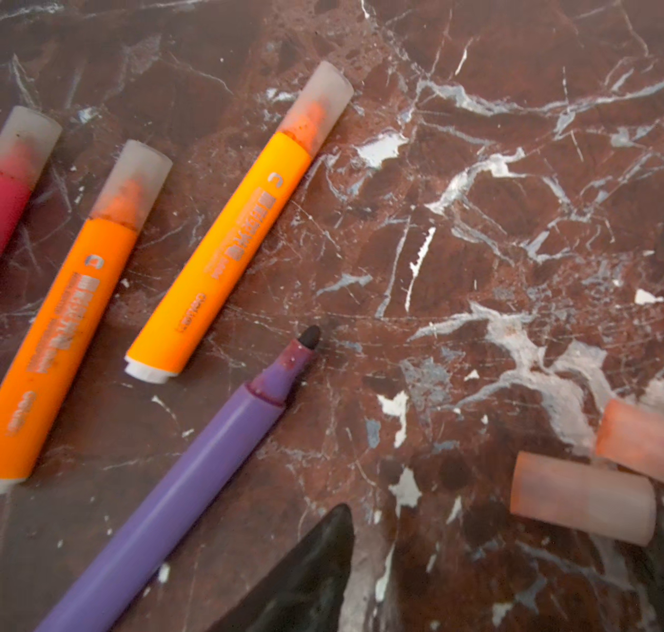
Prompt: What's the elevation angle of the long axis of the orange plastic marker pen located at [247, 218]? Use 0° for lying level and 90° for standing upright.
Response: 0°

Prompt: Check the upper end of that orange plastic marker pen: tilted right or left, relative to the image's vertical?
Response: right

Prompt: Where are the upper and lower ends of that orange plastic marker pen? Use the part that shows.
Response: [340, 72] and [144, 380]

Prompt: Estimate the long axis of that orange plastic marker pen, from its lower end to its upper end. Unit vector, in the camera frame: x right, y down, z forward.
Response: [0.47, -0.88, 0.04]

